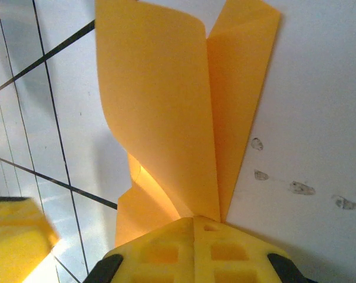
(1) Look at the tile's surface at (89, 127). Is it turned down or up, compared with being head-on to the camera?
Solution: Down.
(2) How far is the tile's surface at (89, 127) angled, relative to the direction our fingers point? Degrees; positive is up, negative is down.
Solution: 12
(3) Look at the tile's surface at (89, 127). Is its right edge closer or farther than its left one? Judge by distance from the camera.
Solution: Closer.
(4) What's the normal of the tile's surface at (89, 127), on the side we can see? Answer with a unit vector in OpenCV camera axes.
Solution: [-0.70, 0.19, -0.69]
